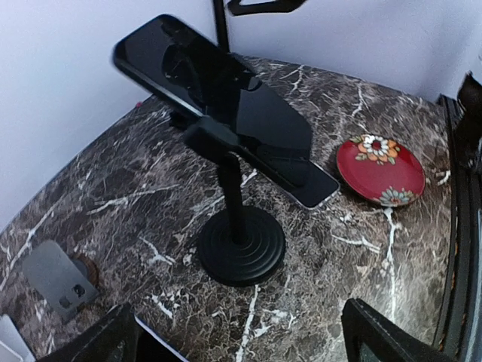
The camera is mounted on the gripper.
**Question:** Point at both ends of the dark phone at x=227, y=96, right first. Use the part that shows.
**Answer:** x=318, y=175 and x=132, y=23

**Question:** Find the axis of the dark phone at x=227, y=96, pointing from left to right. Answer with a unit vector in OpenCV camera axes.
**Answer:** (0.76, 0.58, 0.31)

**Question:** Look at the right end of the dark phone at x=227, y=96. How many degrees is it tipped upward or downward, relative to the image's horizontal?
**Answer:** Downward by 39 deg.

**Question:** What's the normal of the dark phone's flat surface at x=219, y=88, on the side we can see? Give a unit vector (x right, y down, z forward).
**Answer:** (0.57, -0.36, -0.74)

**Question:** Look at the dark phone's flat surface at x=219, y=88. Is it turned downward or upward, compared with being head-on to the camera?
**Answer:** Upward.

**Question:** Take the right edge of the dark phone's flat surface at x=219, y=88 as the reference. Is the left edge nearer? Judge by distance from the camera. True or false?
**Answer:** True.

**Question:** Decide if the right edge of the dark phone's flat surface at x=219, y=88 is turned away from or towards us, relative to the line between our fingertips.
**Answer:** Away from us.

